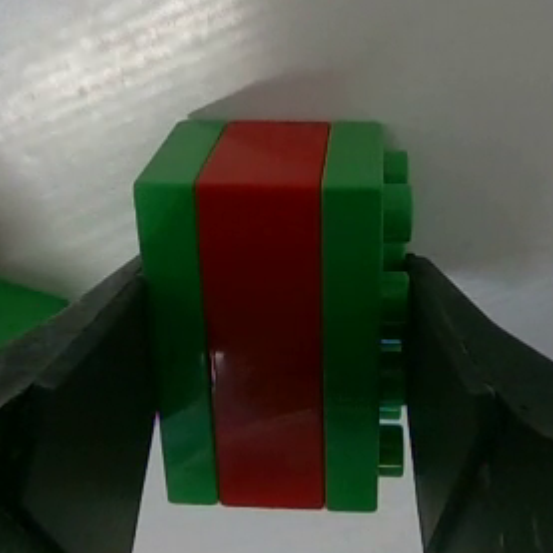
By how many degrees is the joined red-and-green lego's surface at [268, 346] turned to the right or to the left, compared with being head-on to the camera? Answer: 7 deg to the left
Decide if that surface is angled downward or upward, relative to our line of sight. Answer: downward
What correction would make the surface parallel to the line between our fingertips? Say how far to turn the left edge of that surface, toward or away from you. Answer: turn it 3 deg toward me
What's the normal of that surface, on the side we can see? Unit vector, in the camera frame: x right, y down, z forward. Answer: x=-0.09, y=0.48, z=-0.87
